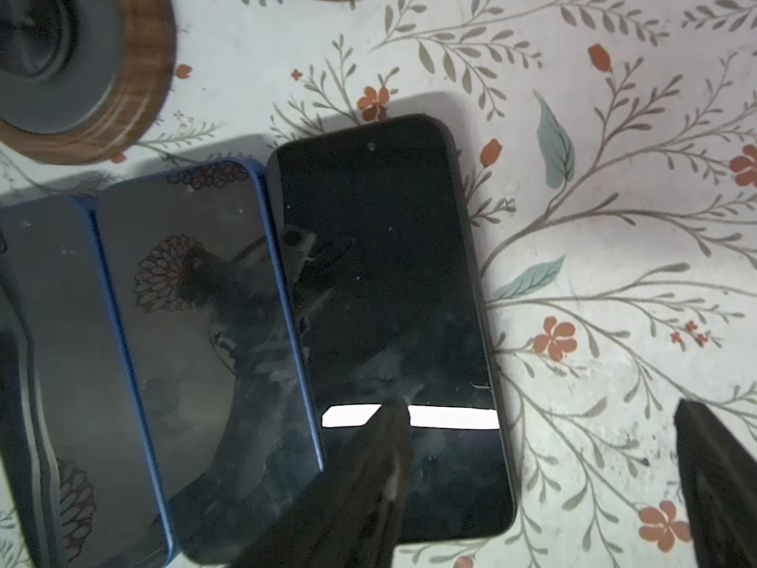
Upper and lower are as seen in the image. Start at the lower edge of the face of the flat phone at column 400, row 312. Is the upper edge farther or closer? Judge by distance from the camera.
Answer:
closer
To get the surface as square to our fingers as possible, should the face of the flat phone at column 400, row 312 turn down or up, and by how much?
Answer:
turn it 23° down
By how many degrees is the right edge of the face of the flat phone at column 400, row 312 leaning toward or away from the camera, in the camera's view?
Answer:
26° toward
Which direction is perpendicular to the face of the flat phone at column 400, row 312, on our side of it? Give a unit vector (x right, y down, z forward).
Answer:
(-0.46, 0.26, -0.85)
